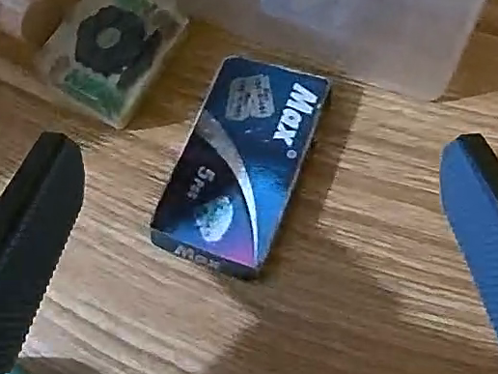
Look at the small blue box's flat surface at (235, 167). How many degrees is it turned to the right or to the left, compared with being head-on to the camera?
7° left

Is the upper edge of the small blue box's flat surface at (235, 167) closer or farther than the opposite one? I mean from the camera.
Farther

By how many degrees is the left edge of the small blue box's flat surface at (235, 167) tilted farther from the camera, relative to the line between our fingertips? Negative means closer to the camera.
5

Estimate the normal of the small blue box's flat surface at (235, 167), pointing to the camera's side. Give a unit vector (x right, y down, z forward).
(-0.10, -0.29, -0.95)

